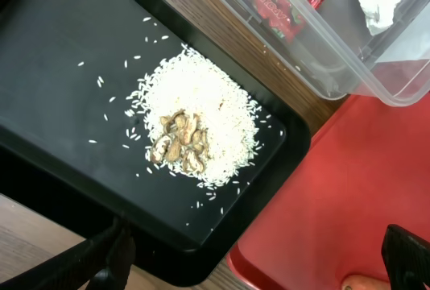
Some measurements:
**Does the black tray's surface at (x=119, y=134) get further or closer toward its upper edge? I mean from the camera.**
closer

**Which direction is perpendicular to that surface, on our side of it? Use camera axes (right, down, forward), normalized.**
[0.02, 0.18, -0.98]

